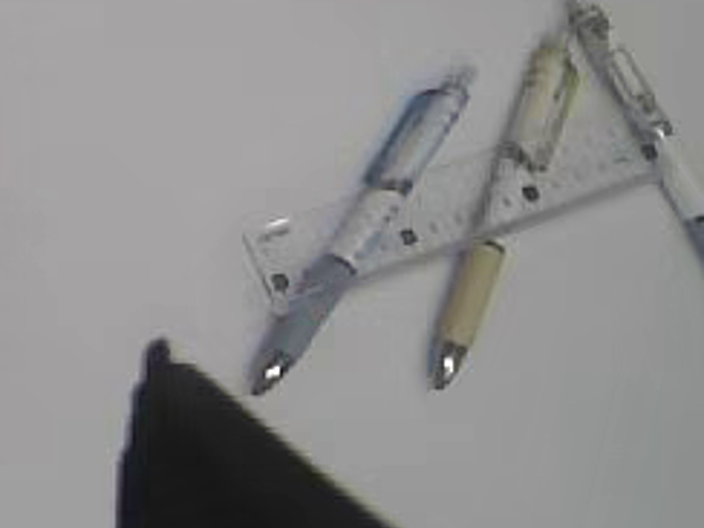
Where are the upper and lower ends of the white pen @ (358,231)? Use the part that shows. (463,65) and (256,392)
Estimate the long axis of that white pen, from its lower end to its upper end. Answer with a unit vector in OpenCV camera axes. (0.46, -0.77, 0.44)
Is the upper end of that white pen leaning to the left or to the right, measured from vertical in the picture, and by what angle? Right by 32°
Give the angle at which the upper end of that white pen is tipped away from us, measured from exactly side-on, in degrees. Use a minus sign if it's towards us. 28
